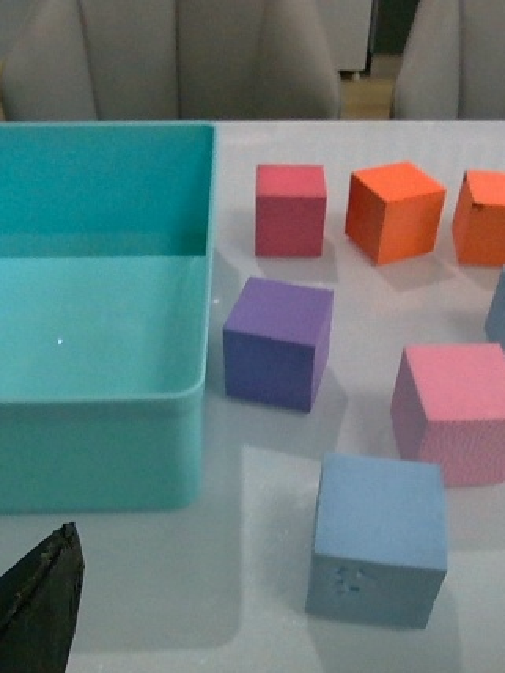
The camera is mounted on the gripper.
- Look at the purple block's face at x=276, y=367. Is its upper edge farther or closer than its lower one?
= Closer
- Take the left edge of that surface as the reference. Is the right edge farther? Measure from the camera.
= Nope
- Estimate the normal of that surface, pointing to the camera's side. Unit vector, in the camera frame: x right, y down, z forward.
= (-0.26, 0.62, -0.74)
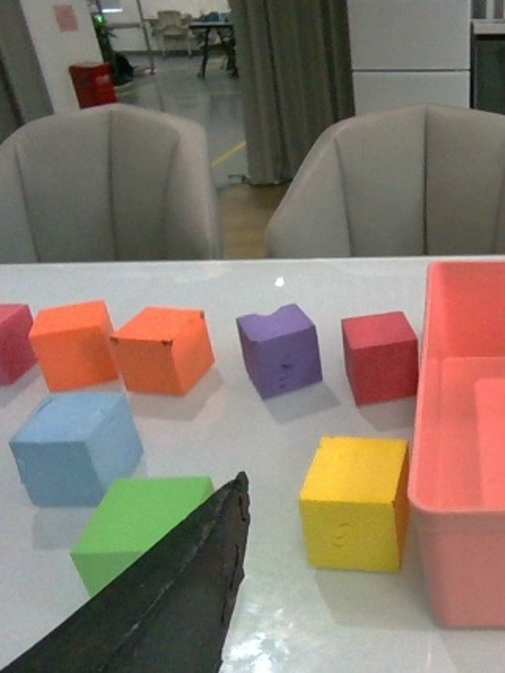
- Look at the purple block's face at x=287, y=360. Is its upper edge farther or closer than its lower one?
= Closer
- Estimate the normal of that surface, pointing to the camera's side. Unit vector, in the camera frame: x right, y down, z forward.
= (0.28, 0.44, -0.86)
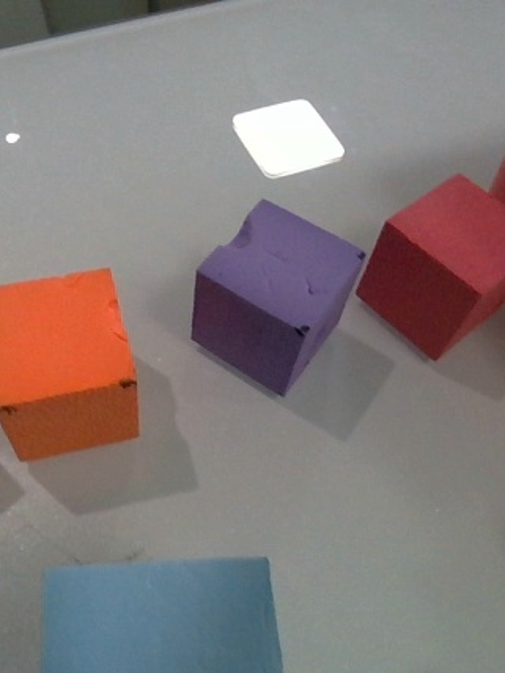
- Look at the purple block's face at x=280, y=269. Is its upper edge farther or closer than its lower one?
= Farther
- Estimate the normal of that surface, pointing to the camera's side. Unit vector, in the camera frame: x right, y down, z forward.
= (0.12, -0.55, -0.83)
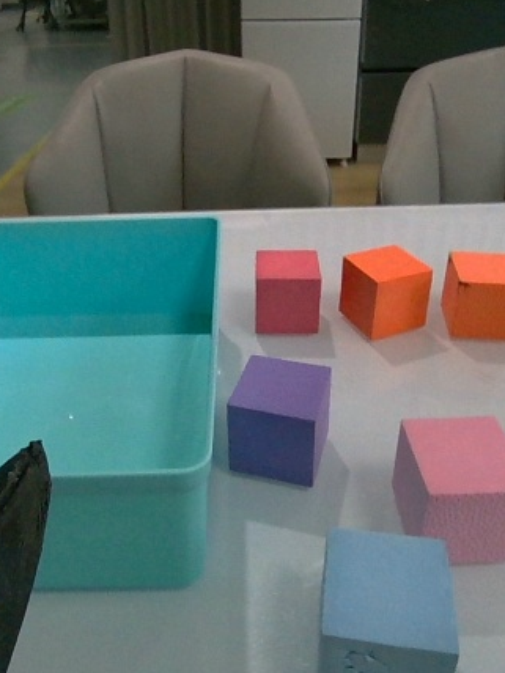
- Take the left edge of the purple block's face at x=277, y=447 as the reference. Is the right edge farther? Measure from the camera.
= Nope
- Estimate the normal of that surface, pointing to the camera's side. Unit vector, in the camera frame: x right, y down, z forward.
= (-0.25, 0.56, -0.79)
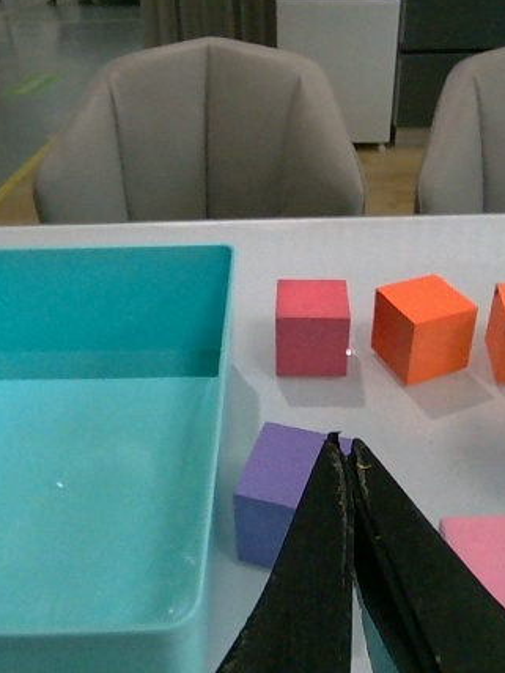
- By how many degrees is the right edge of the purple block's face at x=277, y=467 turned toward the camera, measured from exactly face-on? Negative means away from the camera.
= -1
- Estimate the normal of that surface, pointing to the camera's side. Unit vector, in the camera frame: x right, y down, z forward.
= (0.00, -0.82, -0.58)
